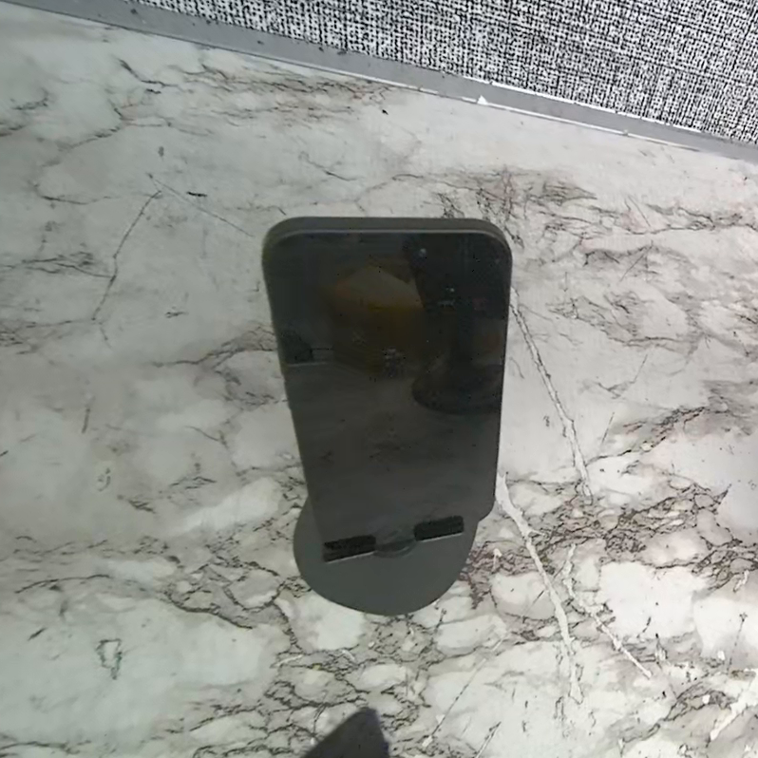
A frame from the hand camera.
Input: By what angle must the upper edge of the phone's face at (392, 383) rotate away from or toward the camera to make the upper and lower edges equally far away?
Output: turn it 43 deg away from the camera
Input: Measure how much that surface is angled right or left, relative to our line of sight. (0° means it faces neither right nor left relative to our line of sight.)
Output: 8 deg right
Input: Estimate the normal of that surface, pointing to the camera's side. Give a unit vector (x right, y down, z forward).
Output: x=0.09, y=0.67, z=-0.73
